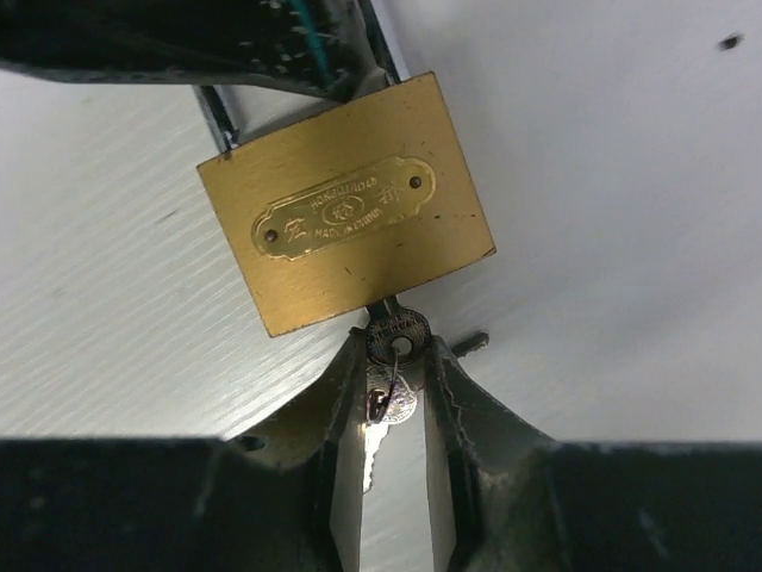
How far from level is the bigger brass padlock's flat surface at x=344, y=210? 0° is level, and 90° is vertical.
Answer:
6 deg.
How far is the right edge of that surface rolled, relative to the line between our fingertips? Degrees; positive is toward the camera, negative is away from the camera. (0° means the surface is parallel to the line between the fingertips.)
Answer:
-4
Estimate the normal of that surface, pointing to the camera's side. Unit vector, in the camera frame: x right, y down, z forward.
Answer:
[0.03, 0.23, -0.97]
